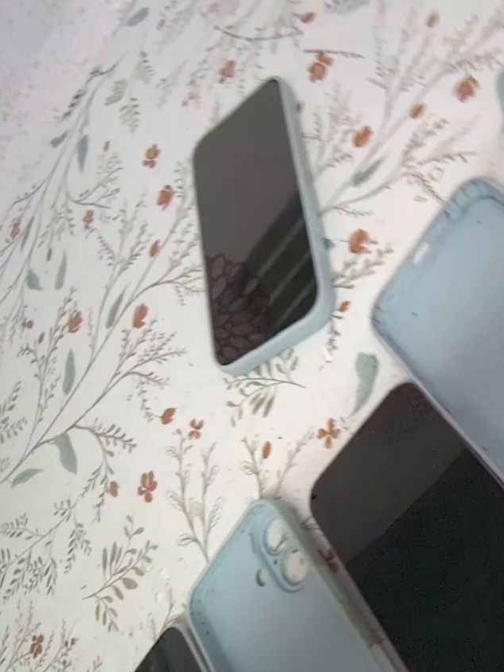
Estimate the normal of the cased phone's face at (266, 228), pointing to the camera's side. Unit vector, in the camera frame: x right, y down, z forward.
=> (-0.69, -0.36, -0.62)
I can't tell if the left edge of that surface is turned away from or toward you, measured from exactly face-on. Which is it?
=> away from me
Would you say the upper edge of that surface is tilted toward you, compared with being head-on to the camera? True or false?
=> false
